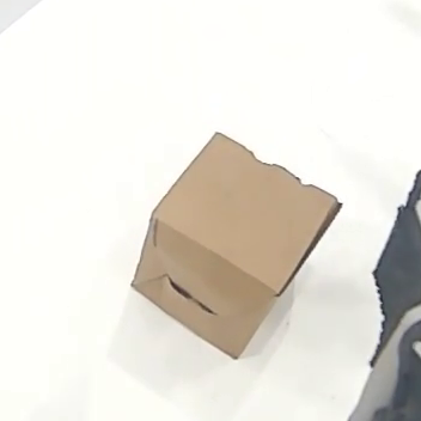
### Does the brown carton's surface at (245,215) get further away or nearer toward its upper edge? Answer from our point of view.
Further away.

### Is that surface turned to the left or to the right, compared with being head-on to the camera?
Right.

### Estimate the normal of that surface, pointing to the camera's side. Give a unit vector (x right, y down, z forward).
(0.14, -0.58, -0.80)

